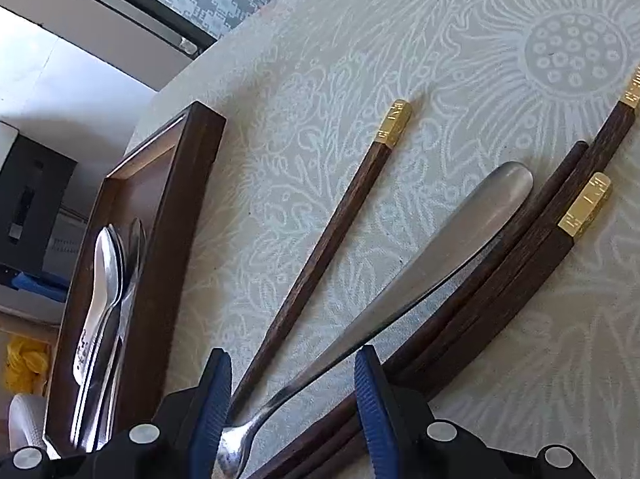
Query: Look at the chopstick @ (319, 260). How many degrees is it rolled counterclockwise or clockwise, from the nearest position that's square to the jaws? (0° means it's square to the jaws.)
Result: Clockwise by 29°.
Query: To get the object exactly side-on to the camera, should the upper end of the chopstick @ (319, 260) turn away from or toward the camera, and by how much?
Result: Turn it away from the camera by 5°.
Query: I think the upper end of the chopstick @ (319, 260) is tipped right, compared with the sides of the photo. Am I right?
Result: Yes.
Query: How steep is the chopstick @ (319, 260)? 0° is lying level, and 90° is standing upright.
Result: 1°.
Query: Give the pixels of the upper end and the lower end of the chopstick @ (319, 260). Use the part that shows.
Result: (406, 101) and (228, 417)
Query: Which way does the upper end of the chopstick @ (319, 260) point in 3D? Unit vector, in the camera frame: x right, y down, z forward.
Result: (0.49, -0.87, -0.03)
